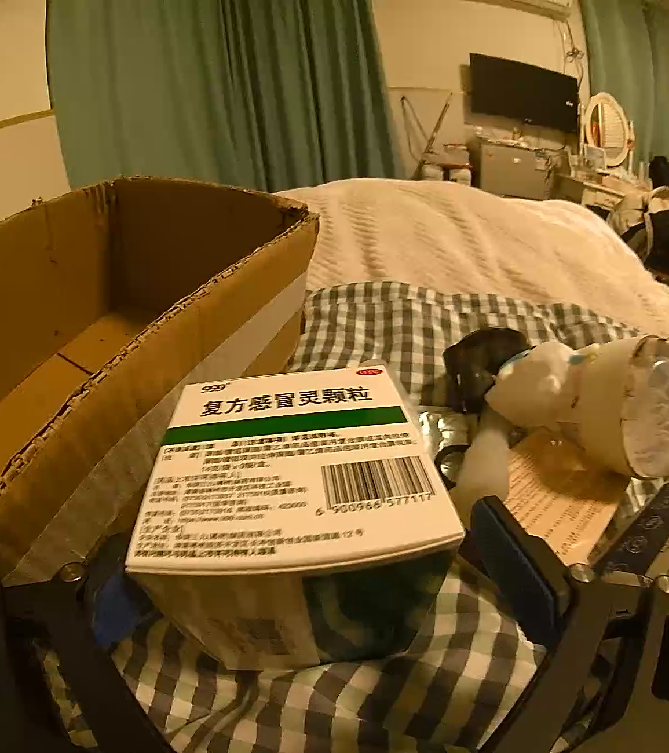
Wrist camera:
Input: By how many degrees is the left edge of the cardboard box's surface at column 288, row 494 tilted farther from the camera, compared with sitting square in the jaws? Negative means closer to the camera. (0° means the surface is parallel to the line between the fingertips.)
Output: 3
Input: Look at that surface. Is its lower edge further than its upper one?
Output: no
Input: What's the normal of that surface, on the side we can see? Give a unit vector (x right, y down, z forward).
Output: [-0.02, -0.84, -0.55]
